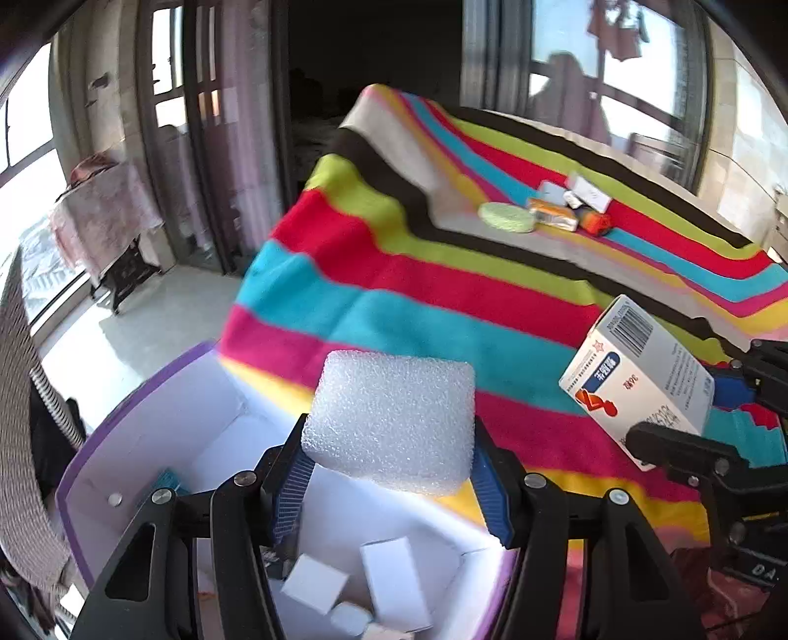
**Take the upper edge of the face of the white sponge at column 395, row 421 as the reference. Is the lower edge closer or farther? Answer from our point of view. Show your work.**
Normal (right, down, forward): (-0.03, -0.67, -0.74)
Result: closer

